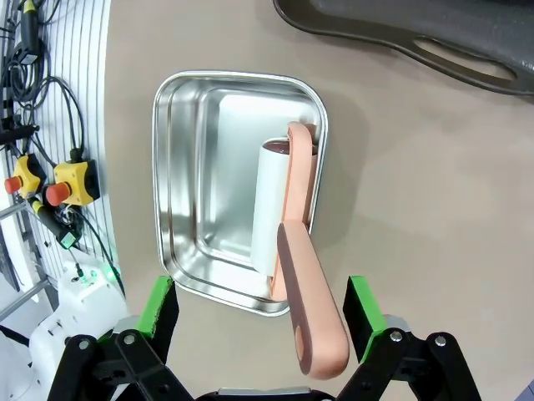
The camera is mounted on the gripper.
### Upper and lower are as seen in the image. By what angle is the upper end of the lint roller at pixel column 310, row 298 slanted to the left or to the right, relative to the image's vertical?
To the left by 16 degrees

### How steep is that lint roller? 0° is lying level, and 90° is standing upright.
66 degrees

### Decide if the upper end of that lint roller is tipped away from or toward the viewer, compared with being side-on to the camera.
Away from the viewer

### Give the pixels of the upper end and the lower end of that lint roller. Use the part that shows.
column 286, row 220 and column 332, row 377

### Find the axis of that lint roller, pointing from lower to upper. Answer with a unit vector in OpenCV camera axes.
x=-0.09, y=-0.42, z=0.90

